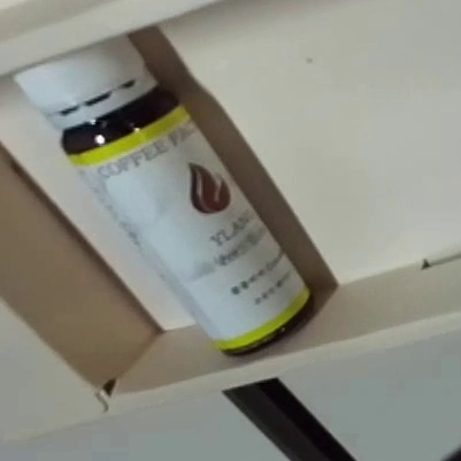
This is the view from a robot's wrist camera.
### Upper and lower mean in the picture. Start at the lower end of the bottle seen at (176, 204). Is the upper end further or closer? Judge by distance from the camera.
Closer

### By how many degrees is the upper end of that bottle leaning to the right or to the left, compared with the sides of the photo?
36° left

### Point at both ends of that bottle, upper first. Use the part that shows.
(66, 53) and (276, 340)

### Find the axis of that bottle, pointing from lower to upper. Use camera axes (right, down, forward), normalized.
x=-0.51, y=-0.82, z=-0.24

